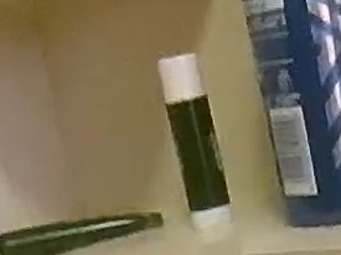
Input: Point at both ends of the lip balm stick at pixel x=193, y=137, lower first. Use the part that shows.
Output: x=213, y=220 and x=174, y=54
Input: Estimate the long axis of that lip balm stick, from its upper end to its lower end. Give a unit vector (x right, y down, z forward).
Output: [0.24, 0.97, 0.06]
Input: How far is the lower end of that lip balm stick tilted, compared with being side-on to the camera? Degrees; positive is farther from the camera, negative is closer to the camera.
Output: 5
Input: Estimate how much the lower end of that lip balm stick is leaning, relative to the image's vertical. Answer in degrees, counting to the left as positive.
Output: -13
